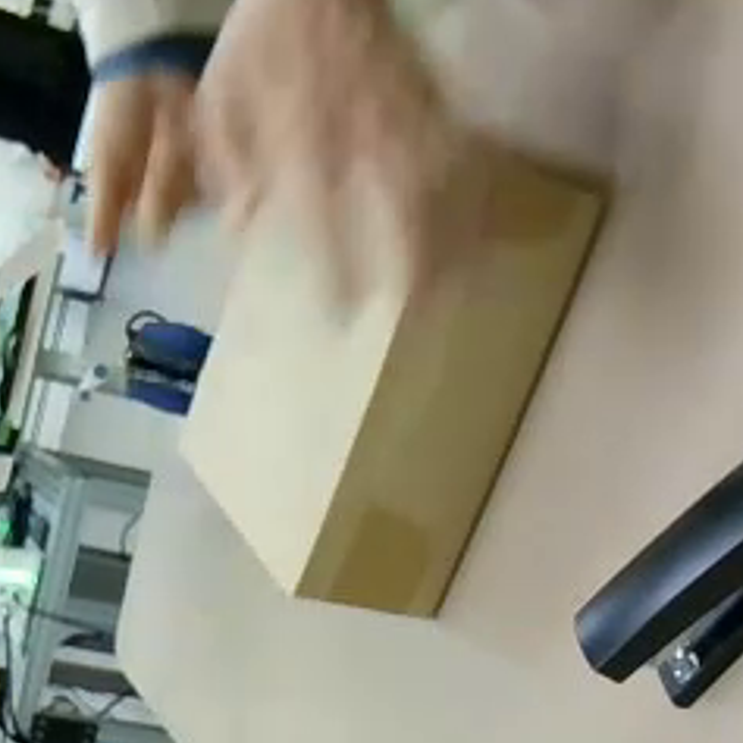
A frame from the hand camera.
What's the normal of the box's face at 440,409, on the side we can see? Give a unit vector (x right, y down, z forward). [0.38, 0.36, -0.85]
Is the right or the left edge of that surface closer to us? Left.
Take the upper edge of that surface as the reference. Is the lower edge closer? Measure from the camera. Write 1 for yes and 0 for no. 0
